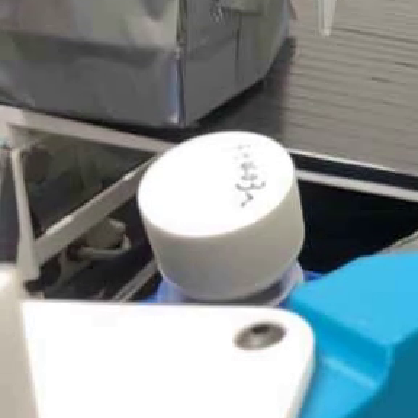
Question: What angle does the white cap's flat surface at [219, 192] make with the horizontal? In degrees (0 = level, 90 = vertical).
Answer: 72 deg

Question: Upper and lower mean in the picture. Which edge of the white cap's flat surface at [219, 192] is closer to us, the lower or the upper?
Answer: the lower edge

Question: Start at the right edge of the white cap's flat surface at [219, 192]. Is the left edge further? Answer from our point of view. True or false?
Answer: true

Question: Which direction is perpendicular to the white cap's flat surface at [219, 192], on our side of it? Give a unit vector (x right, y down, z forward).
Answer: x=-0.21, y=-0.64, z=-0.74

